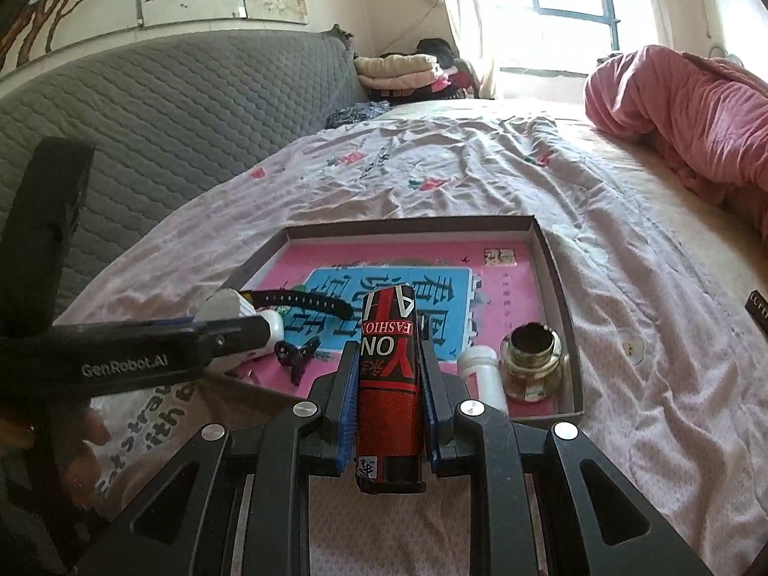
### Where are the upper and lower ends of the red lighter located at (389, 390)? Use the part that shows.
(388, 284) and (389, 493)

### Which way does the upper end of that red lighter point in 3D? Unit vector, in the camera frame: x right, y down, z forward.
[0.01, -0.84, 0.54]

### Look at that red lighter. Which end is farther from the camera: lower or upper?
the upper end

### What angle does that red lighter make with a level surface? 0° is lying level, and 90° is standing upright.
17°

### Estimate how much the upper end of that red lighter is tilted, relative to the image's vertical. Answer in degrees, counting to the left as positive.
0

